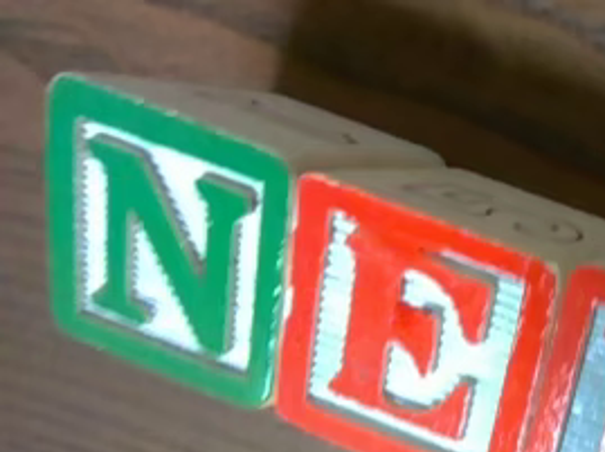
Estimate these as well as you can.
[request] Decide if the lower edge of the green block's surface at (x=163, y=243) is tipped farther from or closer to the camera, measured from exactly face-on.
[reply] Farther.
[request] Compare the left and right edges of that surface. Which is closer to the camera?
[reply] Right.
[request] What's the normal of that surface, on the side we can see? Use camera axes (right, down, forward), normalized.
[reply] x=-0.64, y=0.10, z=-0.76
